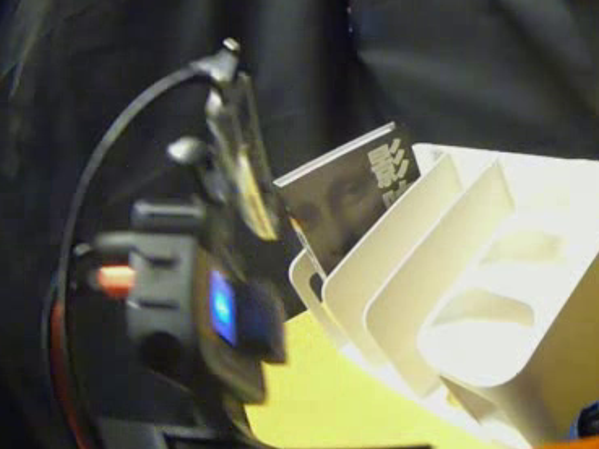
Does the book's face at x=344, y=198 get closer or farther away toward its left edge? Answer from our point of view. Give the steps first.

Normal (right, down, forward): (0.22, 0.24, -0.95)
Result: Closer

